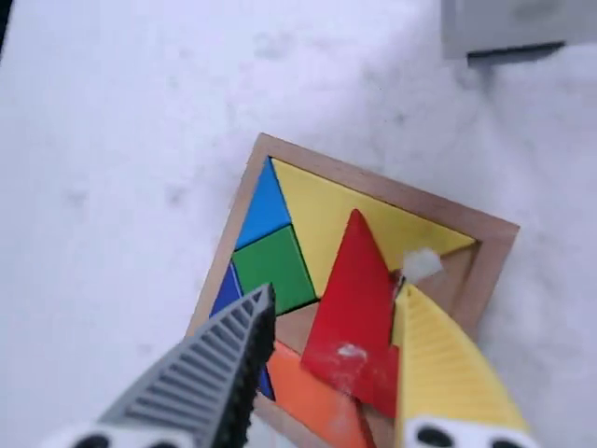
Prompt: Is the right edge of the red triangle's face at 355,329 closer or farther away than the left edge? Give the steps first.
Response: Normal (right, down, forward): (-0.47, -0.09, -0.88)
Result: Closer

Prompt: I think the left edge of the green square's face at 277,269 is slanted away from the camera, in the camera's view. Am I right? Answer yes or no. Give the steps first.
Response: Normal (right, down, forward): (-0.45, -0.10, -0.89)
Result: Yes

